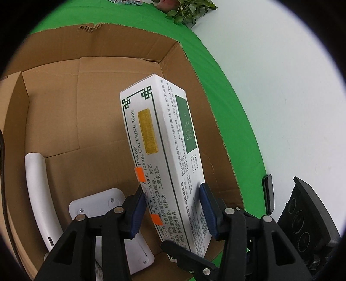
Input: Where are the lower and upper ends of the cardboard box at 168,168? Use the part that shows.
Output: 189,260 and 150,74
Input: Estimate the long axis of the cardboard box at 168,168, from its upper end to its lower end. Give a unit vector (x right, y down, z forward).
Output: (0.19, 0.98, 0.05)
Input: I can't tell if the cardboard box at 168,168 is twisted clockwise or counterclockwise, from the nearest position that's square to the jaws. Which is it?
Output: counterclockwise
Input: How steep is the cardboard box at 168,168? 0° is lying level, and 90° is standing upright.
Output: 15 deg
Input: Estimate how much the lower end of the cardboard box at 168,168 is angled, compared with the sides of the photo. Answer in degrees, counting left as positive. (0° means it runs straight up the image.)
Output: -12
